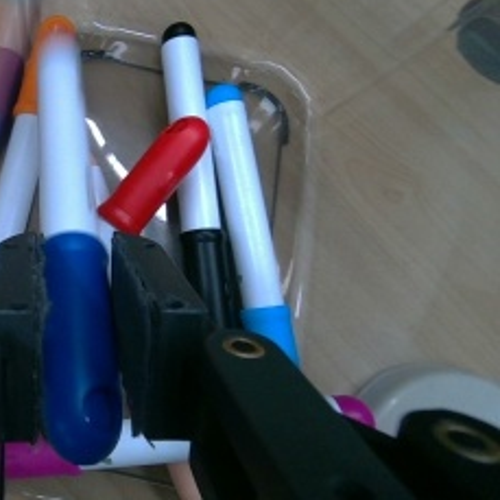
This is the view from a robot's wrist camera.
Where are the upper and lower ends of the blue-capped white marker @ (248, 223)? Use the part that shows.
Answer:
(221, 84) and (275, 365)
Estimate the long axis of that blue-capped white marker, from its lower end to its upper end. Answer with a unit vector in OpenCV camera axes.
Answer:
x=-0.17, y=-0.98, z=0.14
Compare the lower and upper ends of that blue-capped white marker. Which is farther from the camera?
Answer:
Upper
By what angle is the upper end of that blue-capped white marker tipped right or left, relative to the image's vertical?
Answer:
Left by 11 deg
